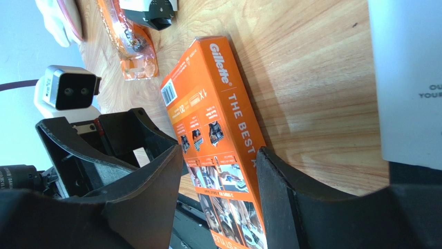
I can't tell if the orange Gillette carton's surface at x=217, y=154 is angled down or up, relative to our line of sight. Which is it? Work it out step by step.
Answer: Normal (right, down, forward): [-0.78, 0.28, -0.56]
Result: Down
